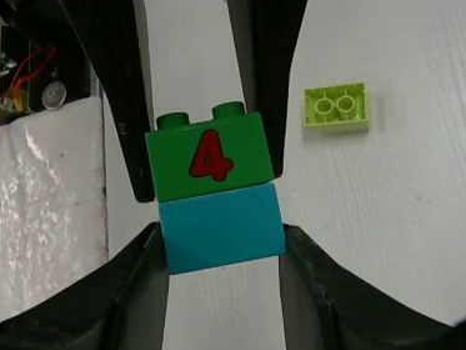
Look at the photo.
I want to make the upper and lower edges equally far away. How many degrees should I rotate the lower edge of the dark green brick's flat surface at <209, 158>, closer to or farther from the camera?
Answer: turn it 7 degrees farther from the camera
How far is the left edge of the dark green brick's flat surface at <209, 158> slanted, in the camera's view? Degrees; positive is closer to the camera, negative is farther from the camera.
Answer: 0
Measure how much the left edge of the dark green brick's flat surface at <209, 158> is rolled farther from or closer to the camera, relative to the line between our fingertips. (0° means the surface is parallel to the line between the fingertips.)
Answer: 3 degrees closer
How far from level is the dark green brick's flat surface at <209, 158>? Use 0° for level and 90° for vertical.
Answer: 25 degrees
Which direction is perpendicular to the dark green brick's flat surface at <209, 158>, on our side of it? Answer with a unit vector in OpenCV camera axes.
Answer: (0.05, -0.10, -0.99)
